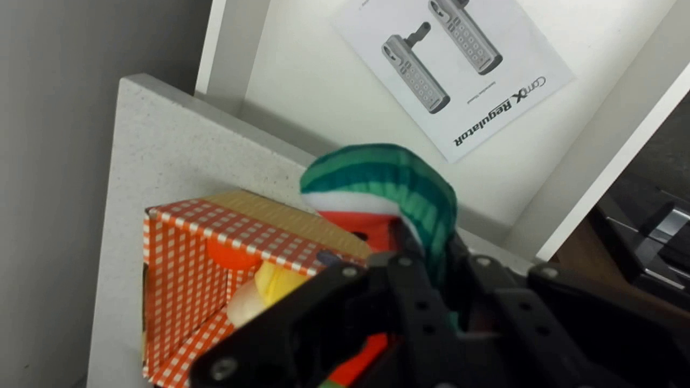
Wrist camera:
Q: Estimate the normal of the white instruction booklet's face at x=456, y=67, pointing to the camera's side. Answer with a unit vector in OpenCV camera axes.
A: (-0.27, 0.39, -0.88)
